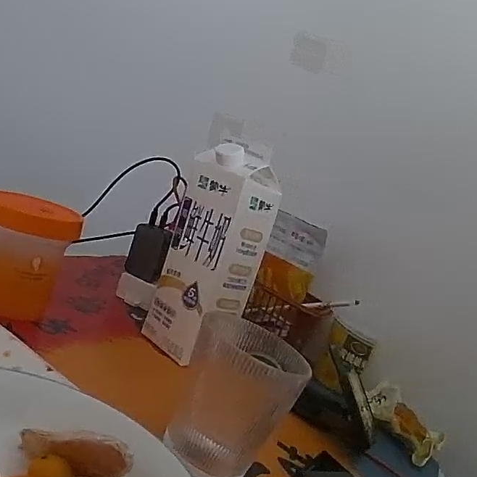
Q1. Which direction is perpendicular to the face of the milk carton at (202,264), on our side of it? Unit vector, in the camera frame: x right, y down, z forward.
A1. (-0.57, -0.12, -0.82)

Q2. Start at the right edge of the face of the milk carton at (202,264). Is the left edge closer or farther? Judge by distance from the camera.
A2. Farther.

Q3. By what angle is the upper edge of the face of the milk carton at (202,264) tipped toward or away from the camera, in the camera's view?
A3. 6° away.

